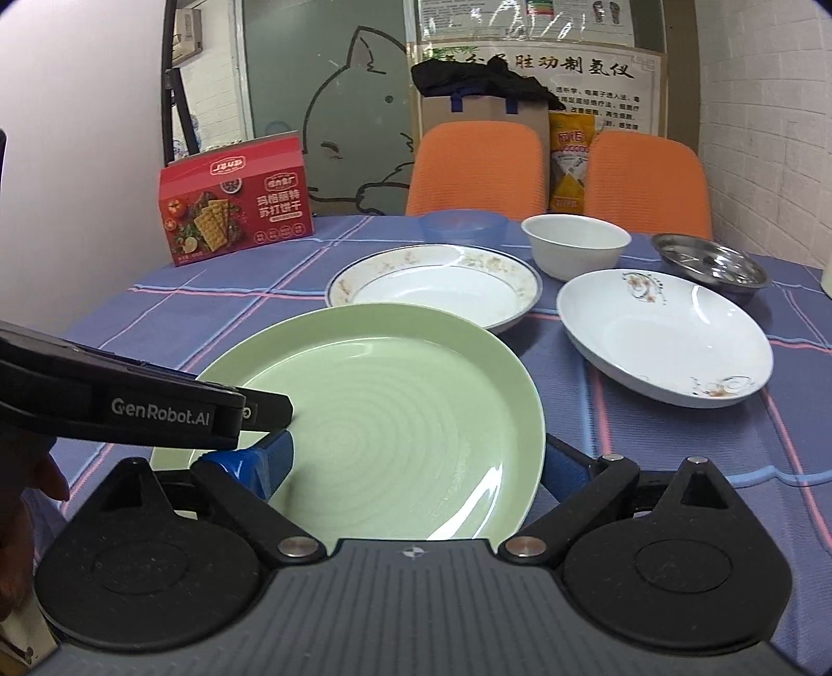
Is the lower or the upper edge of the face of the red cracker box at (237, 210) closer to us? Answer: The upper edge
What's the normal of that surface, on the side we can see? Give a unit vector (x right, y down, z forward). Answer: (0.29, 0.47, -0.83)
